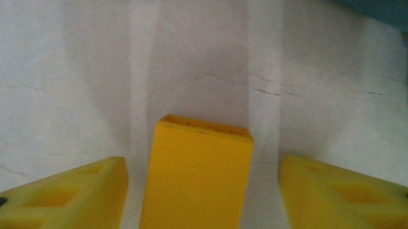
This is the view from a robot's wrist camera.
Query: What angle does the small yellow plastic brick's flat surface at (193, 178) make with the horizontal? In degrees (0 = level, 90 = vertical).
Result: 1 degree
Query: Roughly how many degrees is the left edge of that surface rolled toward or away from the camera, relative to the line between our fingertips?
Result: Away by 3 degrees
